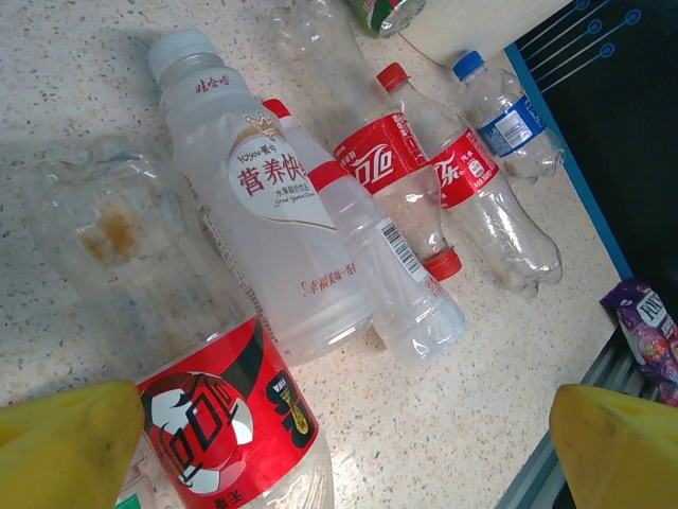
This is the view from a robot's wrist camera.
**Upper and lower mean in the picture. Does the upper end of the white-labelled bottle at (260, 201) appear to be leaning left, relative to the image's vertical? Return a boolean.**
true

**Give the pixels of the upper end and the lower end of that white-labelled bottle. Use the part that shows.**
(166, 35) and (342, 344)

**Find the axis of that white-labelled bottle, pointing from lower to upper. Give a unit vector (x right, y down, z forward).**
x=-0.50, y=-0.86, z=0.04

